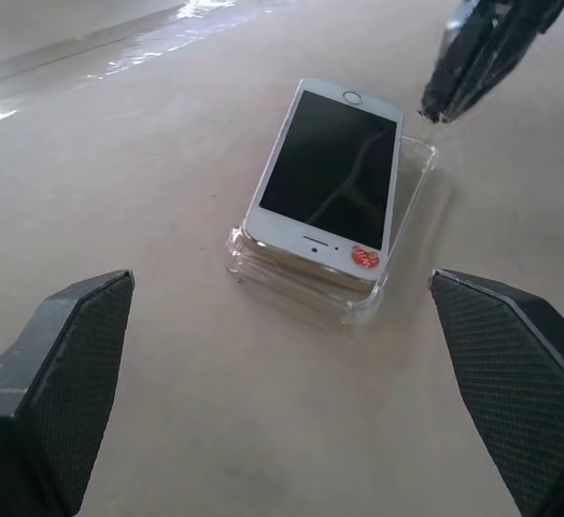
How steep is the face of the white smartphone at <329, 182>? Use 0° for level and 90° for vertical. 9 deg
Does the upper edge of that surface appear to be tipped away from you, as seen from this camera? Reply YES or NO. YES
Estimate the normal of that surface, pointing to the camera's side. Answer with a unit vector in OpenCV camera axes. (0.18, -0.54, -0.82)
